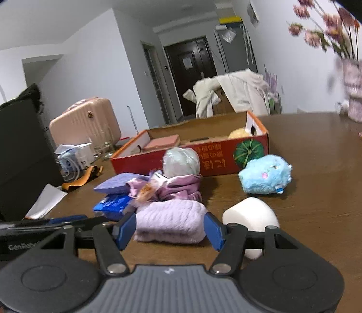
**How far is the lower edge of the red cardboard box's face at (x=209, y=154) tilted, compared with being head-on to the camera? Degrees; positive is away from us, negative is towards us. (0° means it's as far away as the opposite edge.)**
26

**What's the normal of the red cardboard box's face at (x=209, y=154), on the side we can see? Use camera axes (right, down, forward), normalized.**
(-0.19, 0.45, -0.87)

